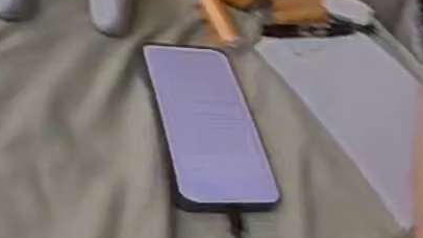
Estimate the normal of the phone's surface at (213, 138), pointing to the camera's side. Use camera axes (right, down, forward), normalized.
[0.31, -0.72, -0.62]

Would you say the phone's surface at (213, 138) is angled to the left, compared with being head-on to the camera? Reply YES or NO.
NO

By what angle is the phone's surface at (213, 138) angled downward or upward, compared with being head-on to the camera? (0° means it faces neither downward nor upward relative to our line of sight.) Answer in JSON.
{"direction": "up", "degrees": 47}

